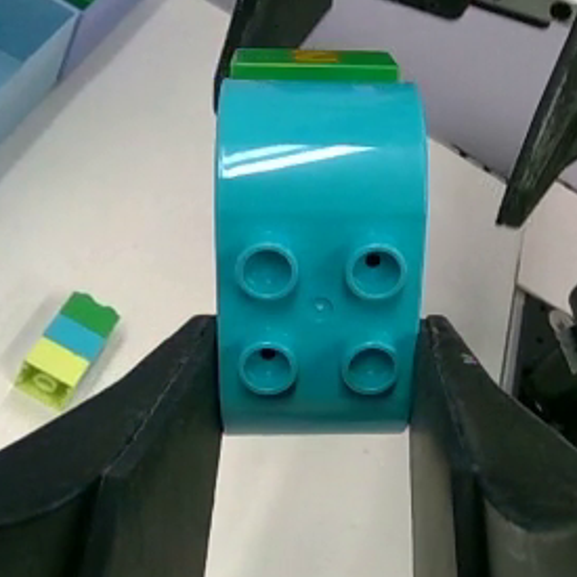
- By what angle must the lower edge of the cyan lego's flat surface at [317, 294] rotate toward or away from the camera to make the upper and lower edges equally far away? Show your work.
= Normal (right, down, forward): [0.02, 0.33, -0.94]
Result: Turn it toward the camera by 20 deg
